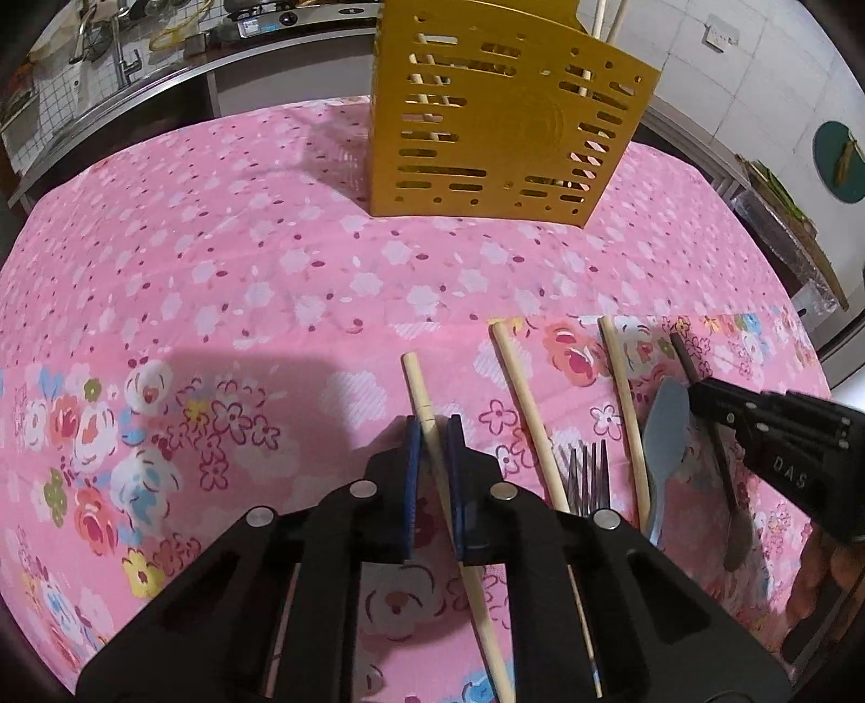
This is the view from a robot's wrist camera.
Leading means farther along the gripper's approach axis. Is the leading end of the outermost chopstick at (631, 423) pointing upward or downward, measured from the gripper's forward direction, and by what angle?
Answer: 45 degrees up
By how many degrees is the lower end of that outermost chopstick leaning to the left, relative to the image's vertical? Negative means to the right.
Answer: -11
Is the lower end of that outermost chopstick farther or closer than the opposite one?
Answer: closer
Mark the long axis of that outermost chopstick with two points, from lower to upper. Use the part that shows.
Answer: (646, 531) and (602, 316)
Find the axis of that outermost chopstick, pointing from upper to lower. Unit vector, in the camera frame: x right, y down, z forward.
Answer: [0.02, 0.88, -0.48]
